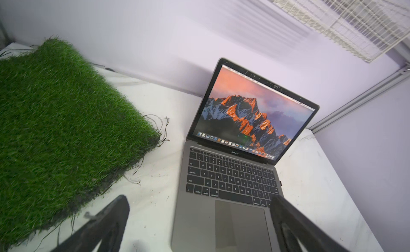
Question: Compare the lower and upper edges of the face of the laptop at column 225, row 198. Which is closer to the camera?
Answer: the lower edge

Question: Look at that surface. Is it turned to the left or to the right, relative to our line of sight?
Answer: to the right

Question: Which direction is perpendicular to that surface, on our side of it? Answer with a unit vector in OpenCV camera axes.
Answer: (0.41, -0.56, -0.72)

